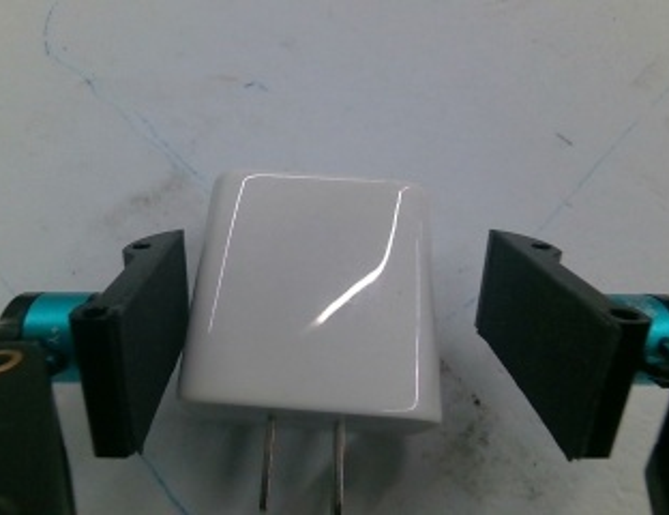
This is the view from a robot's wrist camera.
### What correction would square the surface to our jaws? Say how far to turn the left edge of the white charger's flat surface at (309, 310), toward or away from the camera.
turn it 1° toward the camera

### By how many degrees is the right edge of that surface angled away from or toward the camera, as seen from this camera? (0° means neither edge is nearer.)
1° away

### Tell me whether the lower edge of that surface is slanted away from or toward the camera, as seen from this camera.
toward

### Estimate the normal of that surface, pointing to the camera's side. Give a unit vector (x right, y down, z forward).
(0.06, -0.39, -0.92)

